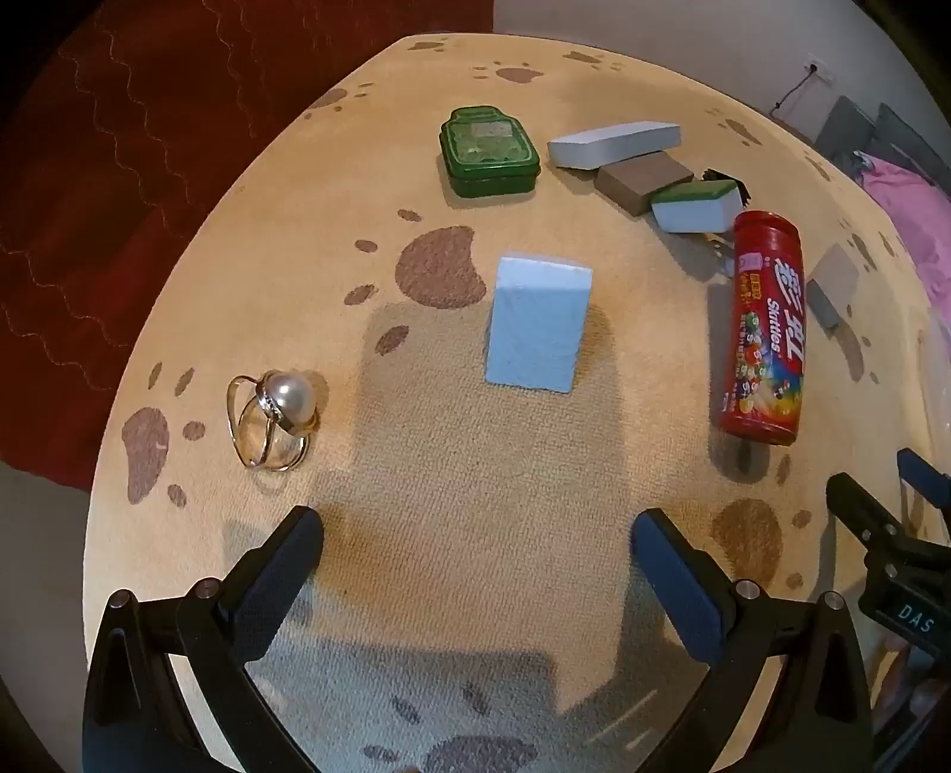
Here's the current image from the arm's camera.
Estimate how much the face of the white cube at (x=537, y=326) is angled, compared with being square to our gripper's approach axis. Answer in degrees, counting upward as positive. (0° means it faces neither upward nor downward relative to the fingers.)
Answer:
-12
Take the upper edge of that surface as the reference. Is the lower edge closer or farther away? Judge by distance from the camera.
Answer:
farther away
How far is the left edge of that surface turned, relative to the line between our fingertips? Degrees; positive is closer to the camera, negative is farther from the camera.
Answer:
-8
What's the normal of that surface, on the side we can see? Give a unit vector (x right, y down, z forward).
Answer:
x=-0.13, y=0.41, z=-0.90
